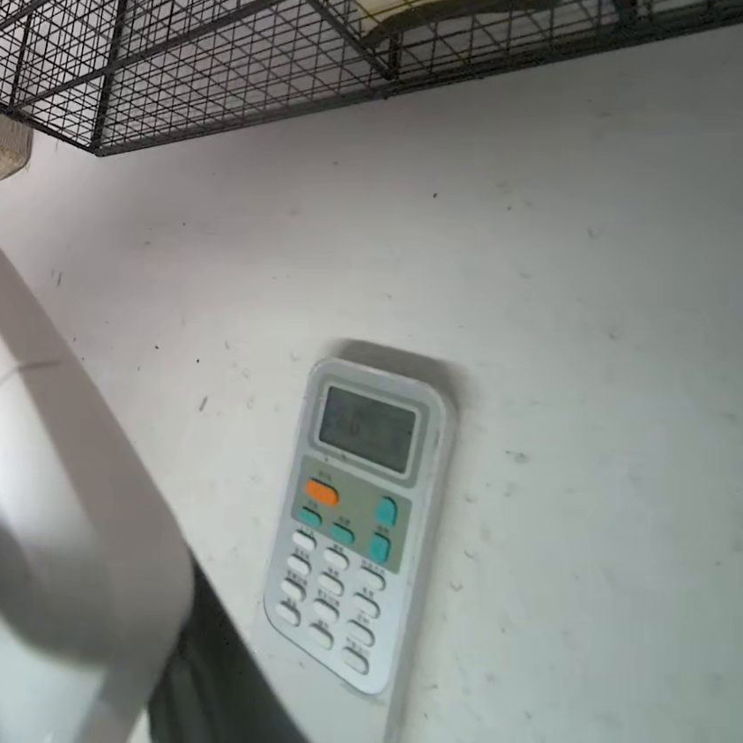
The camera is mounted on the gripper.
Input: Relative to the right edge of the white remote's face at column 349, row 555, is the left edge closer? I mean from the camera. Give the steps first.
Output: Normal (right, down, forward): [-0.42, -0.15, -0.90]
Result: no
